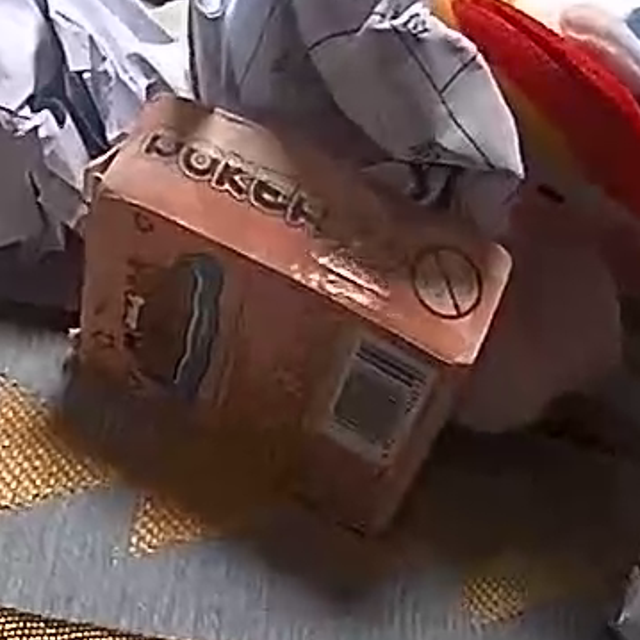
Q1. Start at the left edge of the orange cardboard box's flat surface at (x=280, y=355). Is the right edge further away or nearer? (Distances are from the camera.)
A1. Nearer

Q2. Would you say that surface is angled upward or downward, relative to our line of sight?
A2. Down

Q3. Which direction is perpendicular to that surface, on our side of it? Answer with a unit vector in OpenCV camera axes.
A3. (-0.38, 0.59, -0.72)

